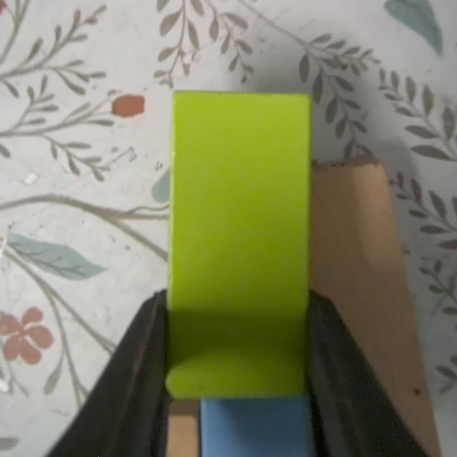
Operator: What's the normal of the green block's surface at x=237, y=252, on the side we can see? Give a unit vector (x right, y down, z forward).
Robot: [-0.02, 0.26, -0.97]
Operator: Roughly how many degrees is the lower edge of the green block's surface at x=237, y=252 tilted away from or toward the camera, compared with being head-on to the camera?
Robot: 18° away from the camera
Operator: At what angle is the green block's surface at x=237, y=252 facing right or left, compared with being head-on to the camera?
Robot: 0°
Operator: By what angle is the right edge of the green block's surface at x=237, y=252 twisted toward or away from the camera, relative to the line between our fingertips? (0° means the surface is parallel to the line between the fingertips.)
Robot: 1° away from the camera
